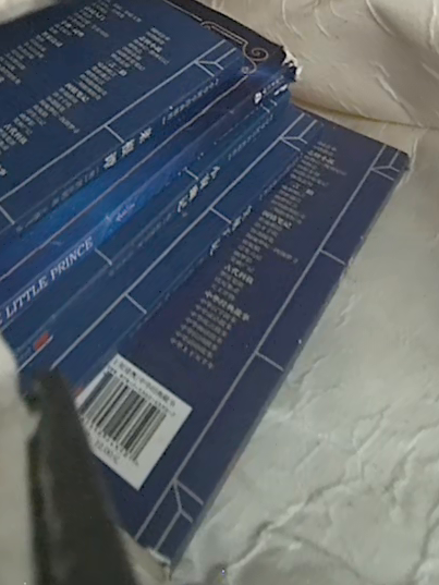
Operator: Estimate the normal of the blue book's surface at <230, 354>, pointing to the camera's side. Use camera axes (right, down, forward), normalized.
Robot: (0.33, -0.46, -0.83)
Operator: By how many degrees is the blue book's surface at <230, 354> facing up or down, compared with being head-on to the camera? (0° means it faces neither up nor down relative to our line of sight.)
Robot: 25° up
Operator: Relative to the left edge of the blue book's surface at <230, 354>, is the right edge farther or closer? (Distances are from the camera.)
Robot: farther
